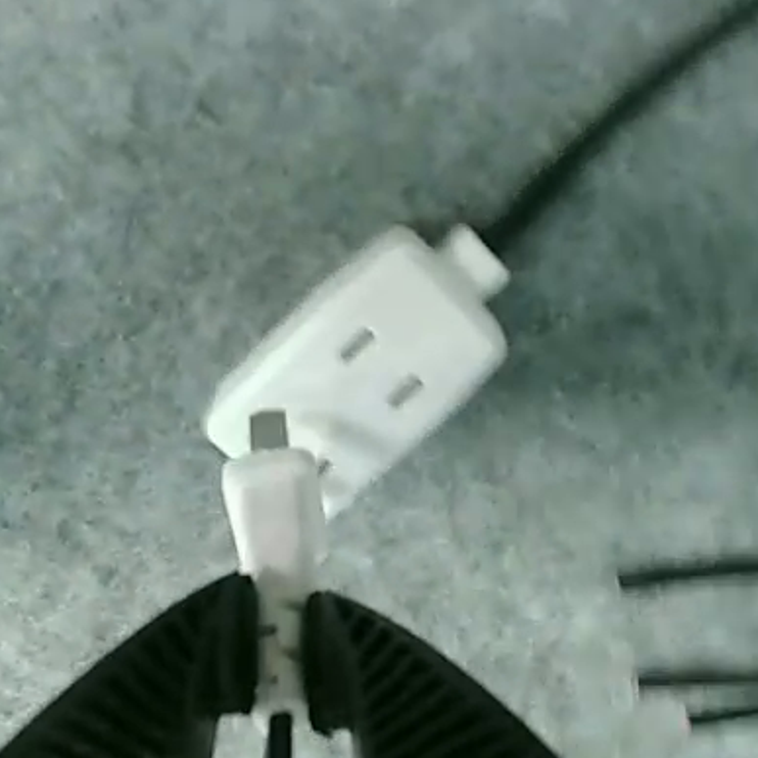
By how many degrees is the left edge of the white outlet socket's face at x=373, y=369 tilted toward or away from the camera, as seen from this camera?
Toward the camera by 5°.
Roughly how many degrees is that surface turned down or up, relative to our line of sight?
Down by 19°.
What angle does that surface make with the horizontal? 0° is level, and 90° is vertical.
3°.
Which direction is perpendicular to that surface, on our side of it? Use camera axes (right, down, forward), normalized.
(0.09, 0.33, -0.94)
